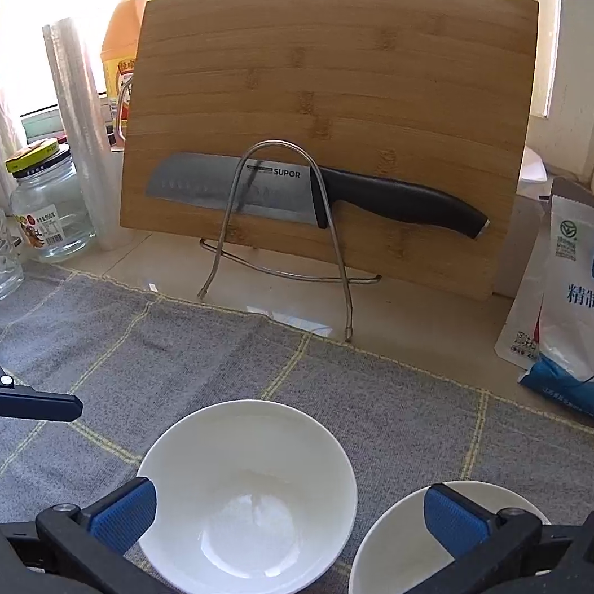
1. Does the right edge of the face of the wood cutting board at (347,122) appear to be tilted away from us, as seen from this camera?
No.
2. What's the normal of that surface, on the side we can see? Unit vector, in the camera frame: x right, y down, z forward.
[-0.39, 0.21, -0.90]
